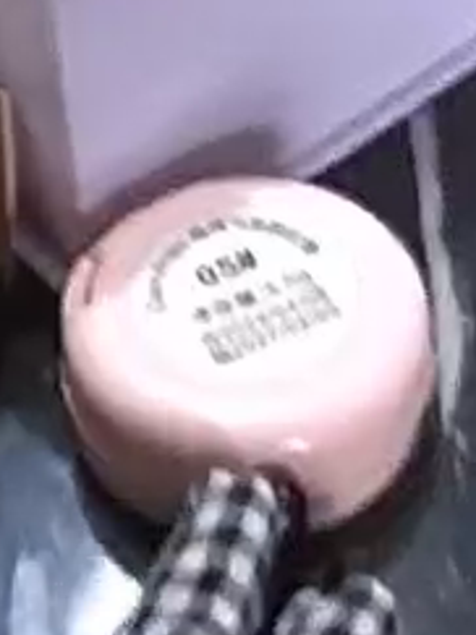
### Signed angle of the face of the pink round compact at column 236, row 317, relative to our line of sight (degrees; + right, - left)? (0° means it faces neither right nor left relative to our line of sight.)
-2

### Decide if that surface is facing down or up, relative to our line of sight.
Up

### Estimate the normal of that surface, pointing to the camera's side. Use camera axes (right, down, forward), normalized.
(-0.02, -0.66, -0.75)

